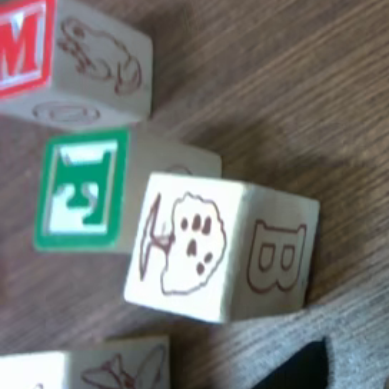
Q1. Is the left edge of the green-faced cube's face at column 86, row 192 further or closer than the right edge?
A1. Further

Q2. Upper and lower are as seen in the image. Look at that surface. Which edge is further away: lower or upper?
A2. Upper

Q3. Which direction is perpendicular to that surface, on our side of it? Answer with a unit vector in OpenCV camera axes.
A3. x=-0.72, y=-0.16, z=-0.67

